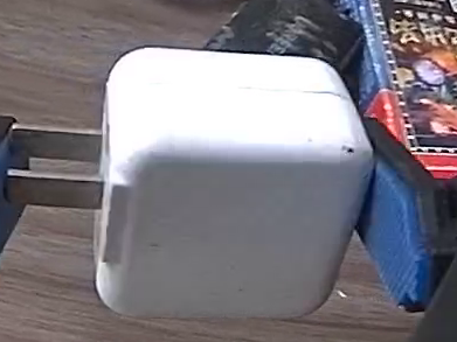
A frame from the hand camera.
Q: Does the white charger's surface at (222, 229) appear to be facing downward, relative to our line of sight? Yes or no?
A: Yes
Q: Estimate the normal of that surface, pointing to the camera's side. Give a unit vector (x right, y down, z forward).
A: [0.07, 0.63, -0.78]
